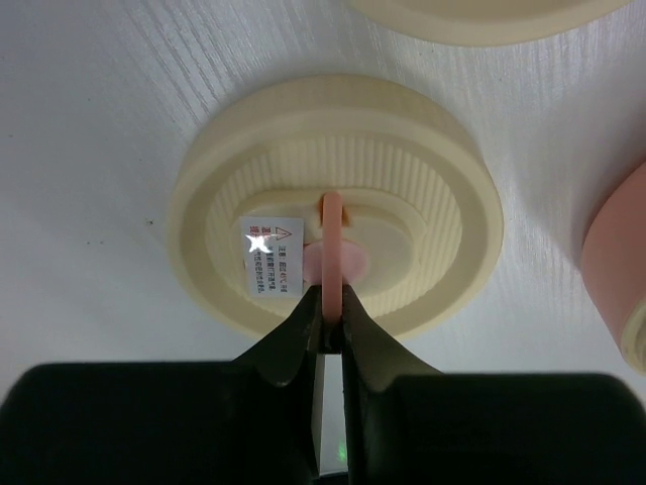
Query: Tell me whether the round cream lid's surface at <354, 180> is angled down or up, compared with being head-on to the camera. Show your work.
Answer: Normal (right, down, forward): (-0.01, 0.70, -0.72)
Result: down
